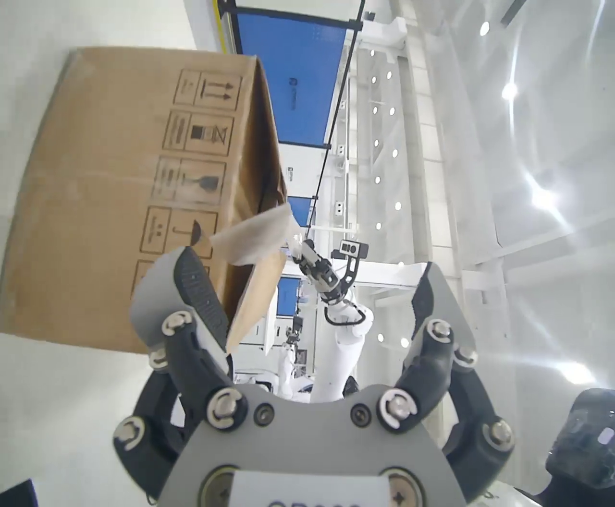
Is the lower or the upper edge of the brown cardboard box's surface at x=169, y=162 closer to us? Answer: the lower edge
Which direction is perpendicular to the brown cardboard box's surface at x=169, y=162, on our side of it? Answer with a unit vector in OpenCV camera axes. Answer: x=0.08, y=-0.13, z=-0.99
